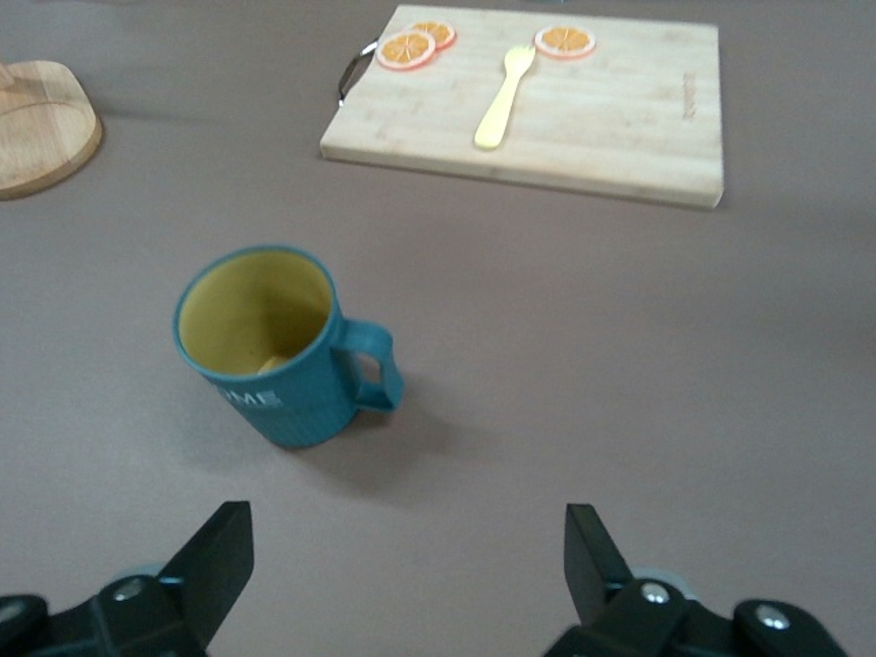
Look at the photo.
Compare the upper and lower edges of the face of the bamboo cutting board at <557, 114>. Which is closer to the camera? the lower edge
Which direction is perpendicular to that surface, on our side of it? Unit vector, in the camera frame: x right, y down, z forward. x=-0.07, y=-0.54, z=-0.84
